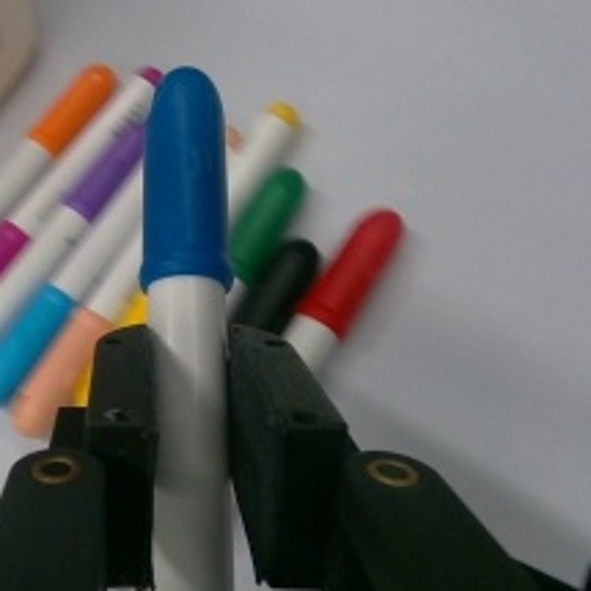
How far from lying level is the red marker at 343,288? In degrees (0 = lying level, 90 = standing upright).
1°.
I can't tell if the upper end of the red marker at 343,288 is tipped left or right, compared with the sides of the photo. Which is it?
Right.
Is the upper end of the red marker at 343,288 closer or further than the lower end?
Further.
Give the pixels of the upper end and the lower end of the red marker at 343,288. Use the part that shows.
393,212 and 296,359
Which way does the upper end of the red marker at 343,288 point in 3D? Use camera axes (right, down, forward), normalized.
(0.51, -0.78, 0.38)
